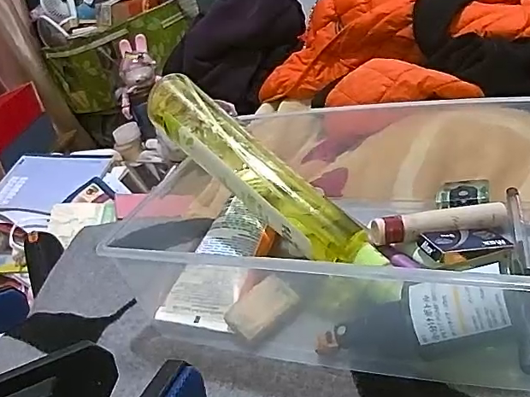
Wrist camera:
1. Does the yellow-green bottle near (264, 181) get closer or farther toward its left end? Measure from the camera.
farther
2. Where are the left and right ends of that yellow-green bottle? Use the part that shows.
(153, 86) and (377, 275)
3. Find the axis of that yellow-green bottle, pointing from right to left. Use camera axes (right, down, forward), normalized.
x=-0.67, y=-0.57, z=0.47
